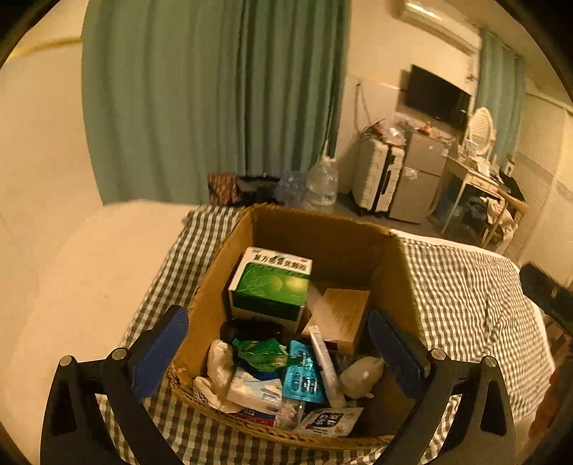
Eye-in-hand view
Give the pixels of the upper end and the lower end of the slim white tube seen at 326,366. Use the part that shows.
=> 313,324 and 338,408
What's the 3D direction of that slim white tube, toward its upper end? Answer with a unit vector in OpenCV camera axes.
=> [-0.27, -0.81, 0.52]
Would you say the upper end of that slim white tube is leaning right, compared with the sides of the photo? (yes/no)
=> no
